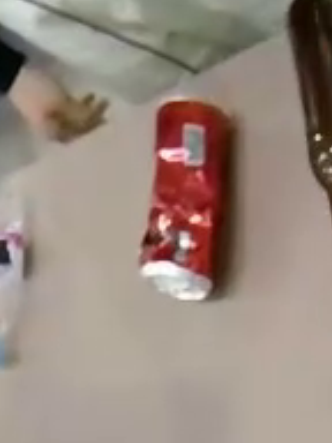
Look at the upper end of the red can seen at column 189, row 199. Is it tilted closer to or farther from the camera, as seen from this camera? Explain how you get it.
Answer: Ends: upper column 197, row 101; lower column 176, row 298
Axis, lower to upper (right, down, forward): x=0.16, y=-0.93, z=0.33
Result: Farther.
